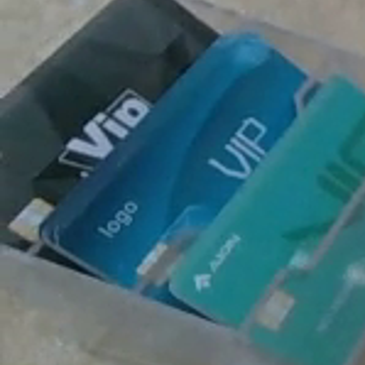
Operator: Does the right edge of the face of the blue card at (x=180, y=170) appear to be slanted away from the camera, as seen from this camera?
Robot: yep
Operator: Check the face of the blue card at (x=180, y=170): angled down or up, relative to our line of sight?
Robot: up
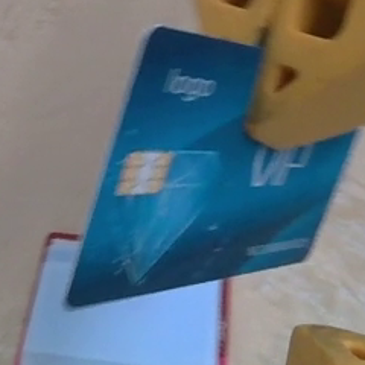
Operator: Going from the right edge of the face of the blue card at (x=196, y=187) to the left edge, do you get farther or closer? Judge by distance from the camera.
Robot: closer
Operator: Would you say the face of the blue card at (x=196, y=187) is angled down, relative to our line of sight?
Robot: yep
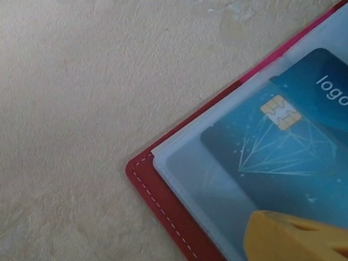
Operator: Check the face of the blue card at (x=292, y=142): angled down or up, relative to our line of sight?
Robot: up
